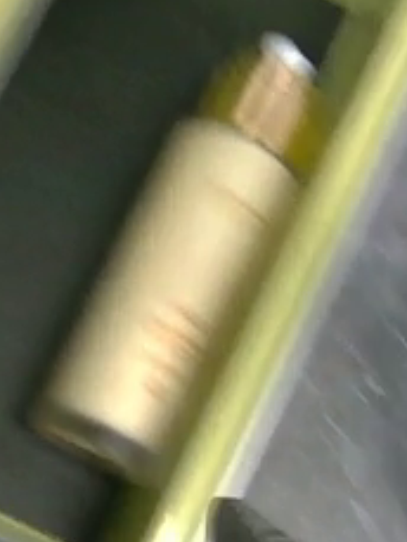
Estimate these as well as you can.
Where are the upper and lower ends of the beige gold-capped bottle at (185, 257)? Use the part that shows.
(298, 45) and (80, 454)
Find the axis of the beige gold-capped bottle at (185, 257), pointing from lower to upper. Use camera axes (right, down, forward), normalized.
(0.43, -0.84, 0.34)
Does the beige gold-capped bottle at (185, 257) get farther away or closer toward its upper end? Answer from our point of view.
Farther away.
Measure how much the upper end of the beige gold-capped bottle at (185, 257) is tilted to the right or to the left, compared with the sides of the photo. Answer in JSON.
{"direction": "right", "degrees": 28}
